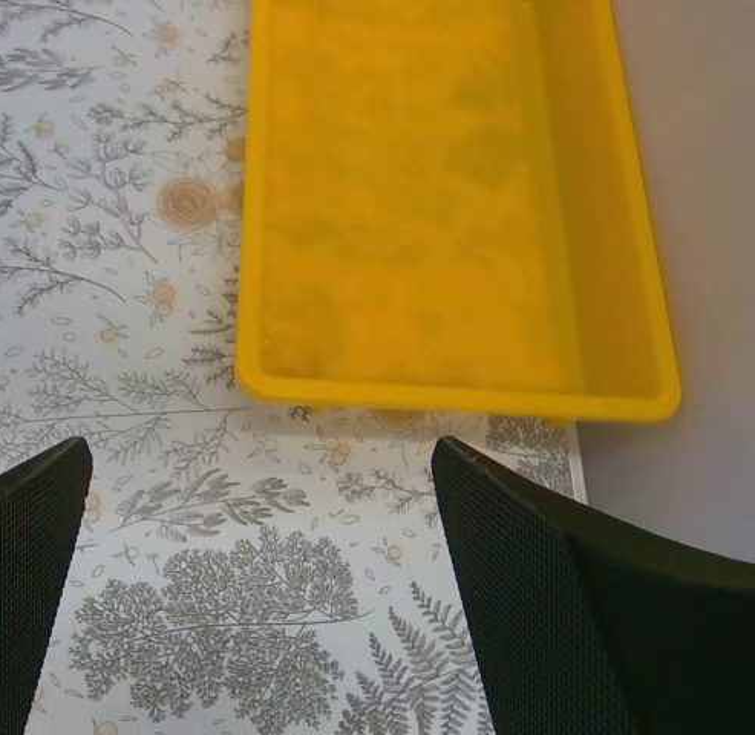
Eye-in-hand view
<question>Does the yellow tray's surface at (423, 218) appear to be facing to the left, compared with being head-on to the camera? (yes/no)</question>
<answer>no</answer>
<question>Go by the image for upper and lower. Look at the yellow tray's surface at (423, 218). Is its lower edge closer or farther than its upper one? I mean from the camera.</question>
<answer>closer</answer>
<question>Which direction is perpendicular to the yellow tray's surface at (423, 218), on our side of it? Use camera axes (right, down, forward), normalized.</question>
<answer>[0.31, -0.29, -0.91]</answer>
